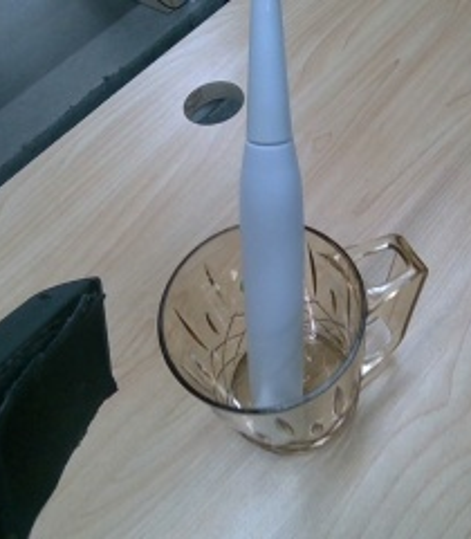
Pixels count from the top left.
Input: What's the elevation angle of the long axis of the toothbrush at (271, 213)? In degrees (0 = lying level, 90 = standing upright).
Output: 59 degrees.
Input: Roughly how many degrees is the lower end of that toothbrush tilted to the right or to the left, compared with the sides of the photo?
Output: To the right by 2 degrees.
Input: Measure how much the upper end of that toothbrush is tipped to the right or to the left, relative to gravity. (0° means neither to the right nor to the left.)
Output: To the right by 14 degrees.
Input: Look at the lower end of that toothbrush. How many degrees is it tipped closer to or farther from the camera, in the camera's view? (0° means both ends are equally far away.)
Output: Farther from the camera by 27 degrees.
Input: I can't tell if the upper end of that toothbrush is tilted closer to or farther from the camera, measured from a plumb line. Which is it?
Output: Farther from the camera.
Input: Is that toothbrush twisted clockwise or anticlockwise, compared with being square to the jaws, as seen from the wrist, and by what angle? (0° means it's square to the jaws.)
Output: Anticlockwise by 1 degree.
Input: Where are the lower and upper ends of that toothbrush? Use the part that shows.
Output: (276, 407) and (265, 0)
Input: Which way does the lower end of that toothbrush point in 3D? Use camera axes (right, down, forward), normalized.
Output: (0.06, 0.87, 0.49)
